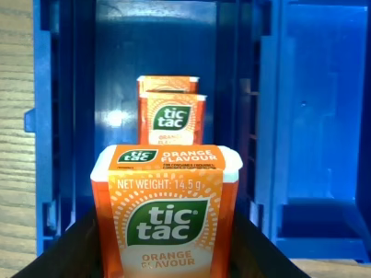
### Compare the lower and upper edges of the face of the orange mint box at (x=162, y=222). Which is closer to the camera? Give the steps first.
Normal (right, down, forward): (0.06, 0.35, -0.93)
Result: Upper.

